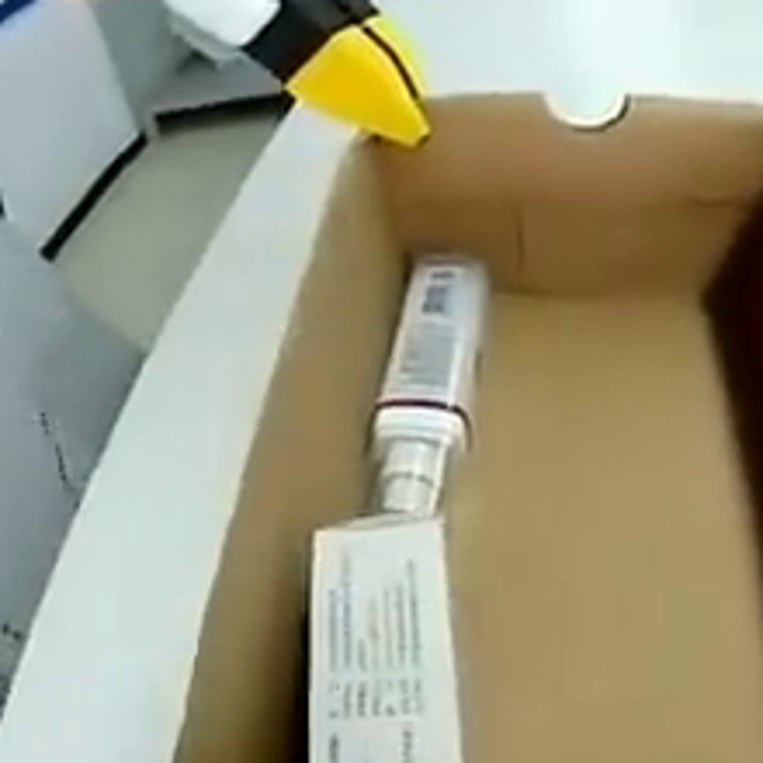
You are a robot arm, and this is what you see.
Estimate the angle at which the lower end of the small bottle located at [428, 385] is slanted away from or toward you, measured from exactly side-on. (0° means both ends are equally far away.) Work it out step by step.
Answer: Ends: lower [401, 515]; upper [456, 255]
Axis, upper to lower (right, down, forward): x=-0.19, y=0.74, z=-0.64
Result: 42° toward
